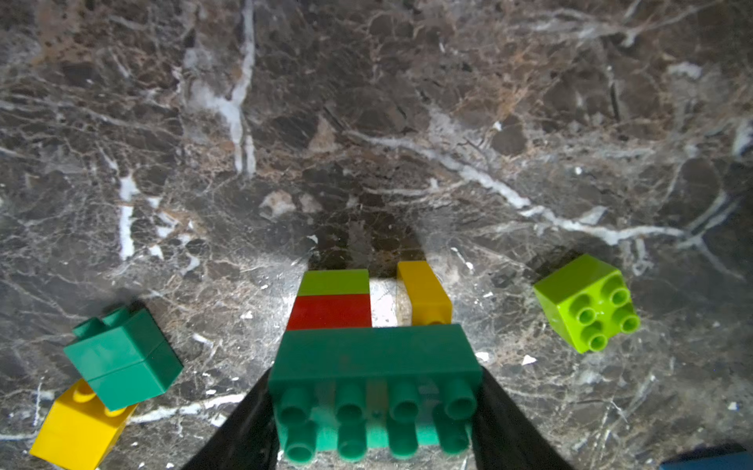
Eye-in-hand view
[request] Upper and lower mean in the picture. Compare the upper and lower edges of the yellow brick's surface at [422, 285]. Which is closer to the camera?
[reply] The lower edge.
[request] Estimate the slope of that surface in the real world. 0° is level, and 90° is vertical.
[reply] 89 deg.
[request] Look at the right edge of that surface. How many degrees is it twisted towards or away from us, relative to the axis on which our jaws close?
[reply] 2 deg towards us.
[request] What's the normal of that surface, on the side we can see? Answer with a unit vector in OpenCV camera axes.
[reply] (-0.03, -0.95, -0.32)
